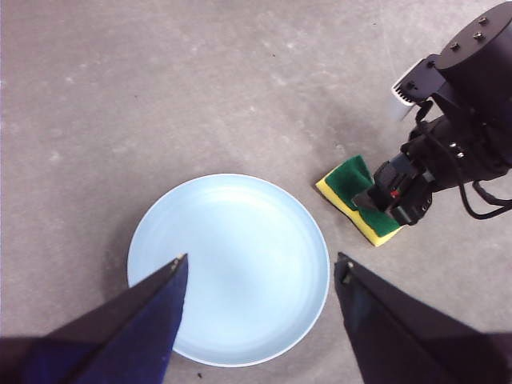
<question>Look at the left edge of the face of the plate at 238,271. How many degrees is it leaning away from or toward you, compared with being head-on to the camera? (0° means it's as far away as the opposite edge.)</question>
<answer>toward me by 5 degrees</answer>
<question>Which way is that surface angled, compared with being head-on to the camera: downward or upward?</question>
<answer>upward</answer>
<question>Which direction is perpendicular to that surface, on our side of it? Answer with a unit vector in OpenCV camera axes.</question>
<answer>[0.13, -0.51, -0.85]</answer>
